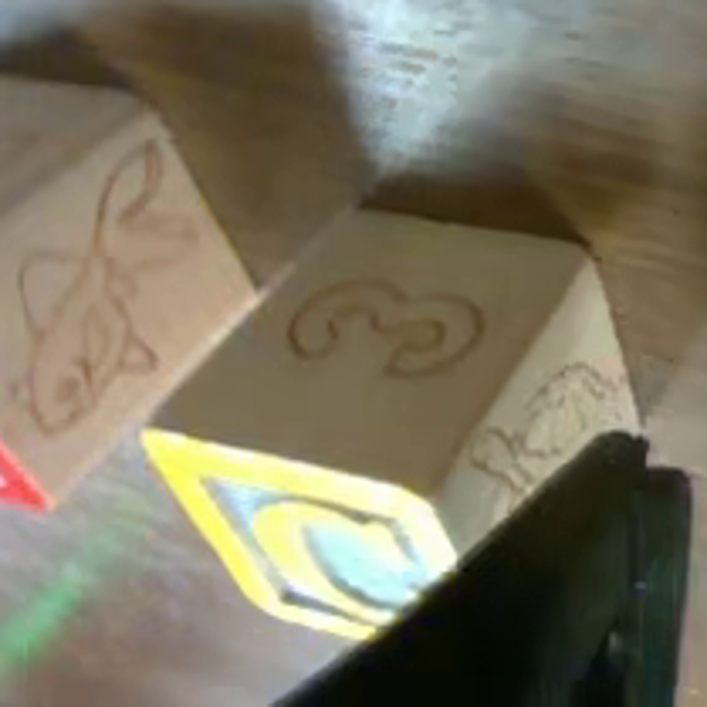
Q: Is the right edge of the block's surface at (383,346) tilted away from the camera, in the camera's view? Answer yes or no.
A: No
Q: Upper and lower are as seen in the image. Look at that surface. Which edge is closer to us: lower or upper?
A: The lower edge
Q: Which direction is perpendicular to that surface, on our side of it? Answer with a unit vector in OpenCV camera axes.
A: (-0.27, -0.66, -0.70)
